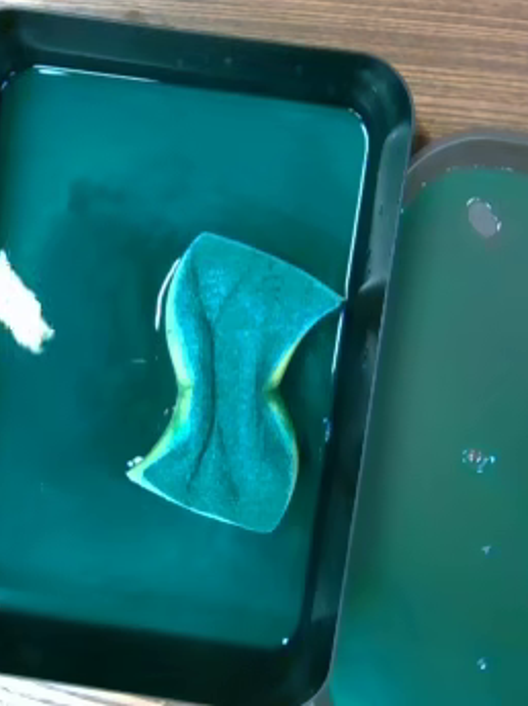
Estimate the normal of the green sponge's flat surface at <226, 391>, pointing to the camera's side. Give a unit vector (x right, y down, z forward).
x=0.06, y=0.05, z=-1.00
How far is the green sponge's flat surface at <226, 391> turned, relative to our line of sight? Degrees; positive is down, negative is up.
6
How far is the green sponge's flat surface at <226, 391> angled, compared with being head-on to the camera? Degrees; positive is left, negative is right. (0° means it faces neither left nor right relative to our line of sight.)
0
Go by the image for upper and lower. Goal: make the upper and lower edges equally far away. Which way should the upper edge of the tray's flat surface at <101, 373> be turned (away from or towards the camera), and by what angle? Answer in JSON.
{"turn": "away", "degrees": 5}
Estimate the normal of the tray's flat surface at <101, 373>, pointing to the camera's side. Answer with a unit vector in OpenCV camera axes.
x=0.07, y=0.05, z=-1.00
